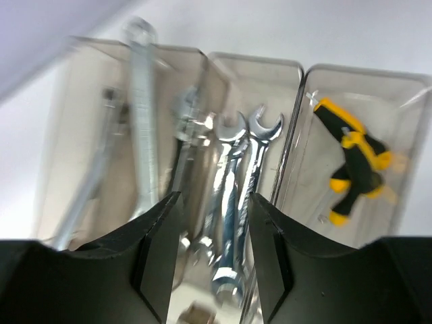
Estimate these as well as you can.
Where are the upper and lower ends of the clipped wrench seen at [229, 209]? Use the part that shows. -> [234, 122] and [224, 305]
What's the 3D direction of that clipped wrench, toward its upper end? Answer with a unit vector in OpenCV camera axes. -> (0.06, -1.00, 0.04)
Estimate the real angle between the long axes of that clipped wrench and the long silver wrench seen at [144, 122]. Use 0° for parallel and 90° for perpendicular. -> 20 deg.
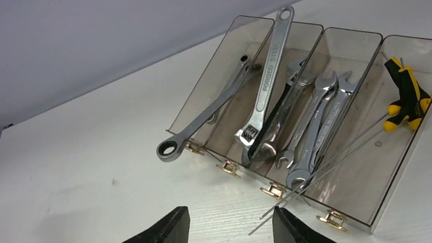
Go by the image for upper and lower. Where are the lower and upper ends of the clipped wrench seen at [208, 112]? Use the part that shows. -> [161, 159] and [257, 63]
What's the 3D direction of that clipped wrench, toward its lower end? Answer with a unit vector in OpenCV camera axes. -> (-0.61, 0.63, -0.48)
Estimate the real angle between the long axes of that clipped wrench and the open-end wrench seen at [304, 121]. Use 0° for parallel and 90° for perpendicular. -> 22 deg.
